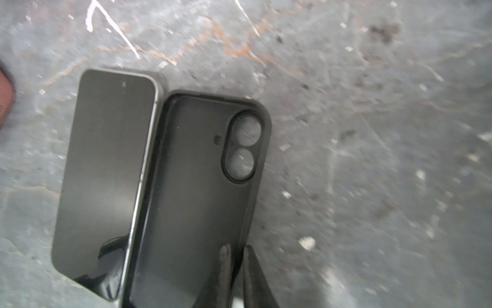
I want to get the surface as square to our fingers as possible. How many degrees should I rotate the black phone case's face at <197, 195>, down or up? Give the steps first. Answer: Normal (right, down, forward): x=-0.17, y=-0.02, z=-0.99
Fingers: x=-0.04, y=-0.44, z=0.89
Result: turn it 28° down
